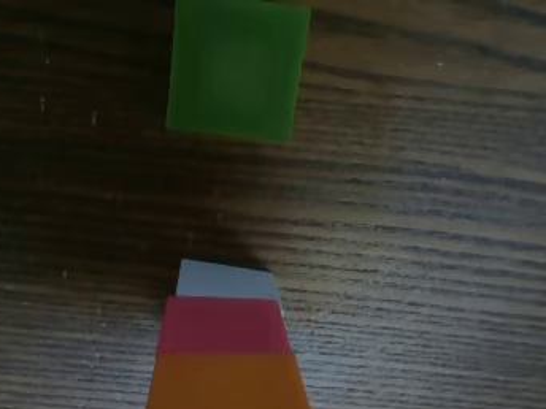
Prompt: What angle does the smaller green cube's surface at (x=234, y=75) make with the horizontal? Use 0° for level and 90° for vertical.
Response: 2 degrees

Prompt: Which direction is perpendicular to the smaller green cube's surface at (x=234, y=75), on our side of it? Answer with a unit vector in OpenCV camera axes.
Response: (0.10, 0.17, -0.98)

